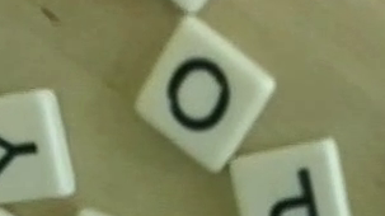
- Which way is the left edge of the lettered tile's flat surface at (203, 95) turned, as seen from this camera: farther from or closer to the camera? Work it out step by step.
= Normal (right, down, forward): (-0.35, 0.08, -0.93)
Result: Farther
